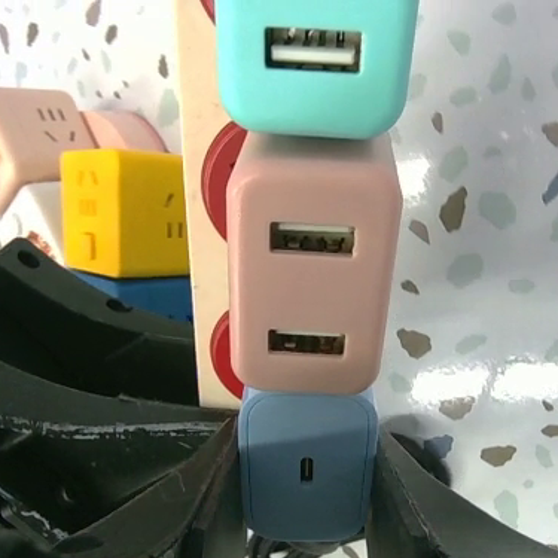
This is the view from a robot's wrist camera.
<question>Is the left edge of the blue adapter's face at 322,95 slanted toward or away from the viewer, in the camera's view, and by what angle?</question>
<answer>away from the viewer by 3 degrees</answer>
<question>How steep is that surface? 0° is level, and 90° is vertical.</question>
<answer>35 degrees</answer>
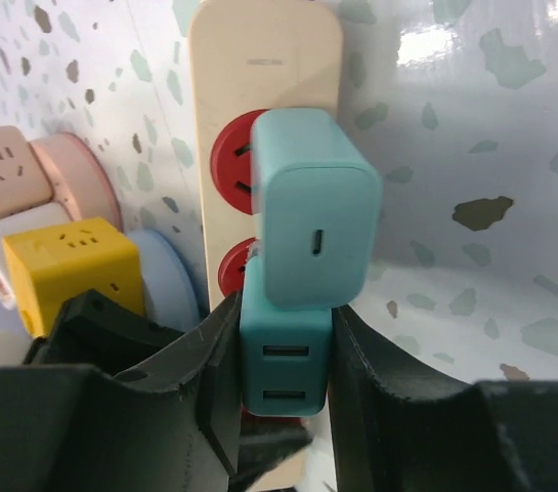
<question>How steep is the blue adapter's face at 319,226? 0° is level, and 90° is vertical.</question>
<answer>41 degrees</answer>
